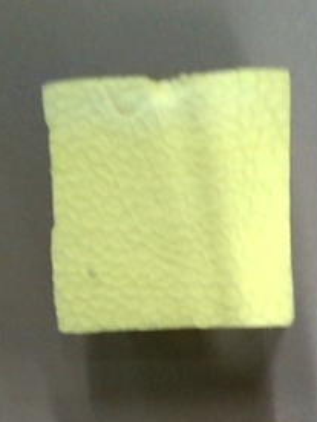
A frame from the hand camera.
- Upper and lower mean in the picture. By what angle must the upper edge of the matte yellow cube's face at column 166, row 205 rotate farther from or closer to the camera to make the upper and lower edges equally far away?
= turn it closer to the camera by 8°
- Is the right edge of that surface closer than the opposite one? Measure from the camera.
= yes
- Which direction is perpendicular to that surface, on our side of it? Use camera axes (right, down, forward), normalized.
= [-0.19, -0.12, -0.97]
